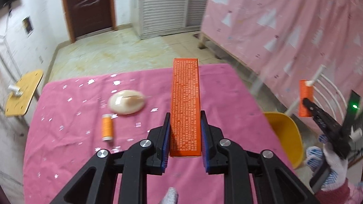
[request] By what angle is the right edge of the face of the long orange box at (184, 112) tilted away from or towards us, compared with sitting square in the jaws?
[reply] 2° towards us
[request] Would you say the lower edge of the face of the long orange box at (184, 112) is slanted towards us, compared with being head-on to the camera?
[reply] yep
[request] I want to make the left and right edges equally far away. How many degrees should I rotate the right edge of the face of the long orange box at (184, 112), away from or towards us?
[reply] turn it 1° away from us
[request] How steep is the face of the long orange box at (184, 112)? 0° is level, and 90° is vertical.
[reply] 18°
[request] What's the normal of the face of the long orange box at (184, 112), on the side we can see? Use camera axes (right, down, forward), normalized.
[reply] [-0.04, -0.37, -0.93]
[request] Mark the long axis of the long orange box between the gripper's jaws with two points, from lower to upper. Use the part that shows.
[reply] (184, 157) and (185, 58)
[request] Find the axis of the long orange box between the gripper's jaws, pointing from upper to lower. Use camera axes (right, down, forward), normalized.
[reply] [-0.02, 0.93, -0.37]
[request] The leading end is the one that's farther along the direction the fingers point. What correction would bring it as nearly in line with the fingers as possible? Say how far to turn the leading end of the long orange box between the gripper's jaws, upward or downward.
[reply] turn it 45° downward
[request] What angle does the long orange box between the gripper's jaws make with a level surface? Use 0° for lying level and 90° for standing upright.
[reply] 17°
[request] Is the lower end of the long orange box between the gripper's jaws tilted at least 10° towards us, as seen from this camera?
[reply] yep
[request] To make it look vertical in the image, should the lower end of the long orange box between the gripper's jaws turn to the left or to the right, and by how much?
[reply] turn it 1° to the right
